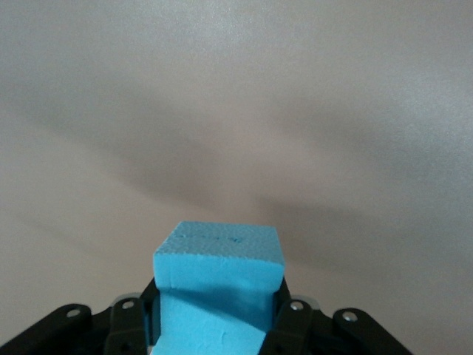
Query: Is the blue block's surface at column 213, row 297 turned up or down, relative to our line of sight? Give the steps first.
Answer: Normal (right, down, forward): [-0.02, 0.11, -0.99]
Result: Down.
